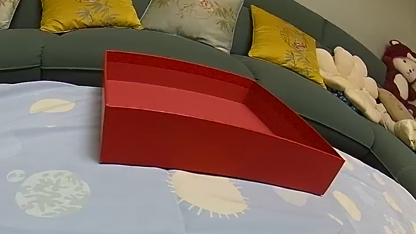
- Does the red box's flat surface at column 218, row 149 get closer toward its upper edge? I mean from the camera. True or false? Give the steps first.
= Normal (right, down, forward): [0.28, 0.41, -0.87]
Result: true
